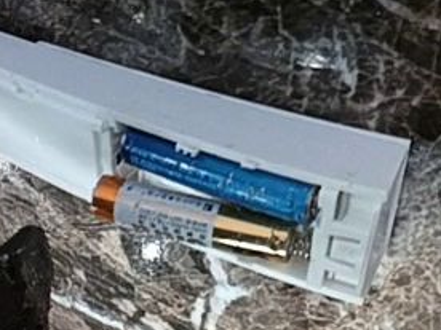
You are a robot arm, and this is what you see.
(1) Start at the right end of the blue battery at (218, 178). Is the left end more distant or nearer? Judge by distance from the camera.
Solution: More distant.
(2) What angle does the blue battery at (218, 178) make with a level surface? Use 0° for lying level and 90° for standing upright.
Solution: 2 deg.
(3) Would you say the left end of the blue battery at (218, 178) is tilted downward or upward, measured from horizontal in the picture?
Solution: Upward.
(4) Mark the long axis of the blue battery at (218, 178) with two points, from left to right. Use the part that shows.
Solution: (121, 144) and (317, 207)
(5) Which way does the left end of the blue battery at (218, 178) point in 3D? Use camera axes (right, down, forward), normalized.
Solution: x=-0.89, y=-0.28, z=0.35
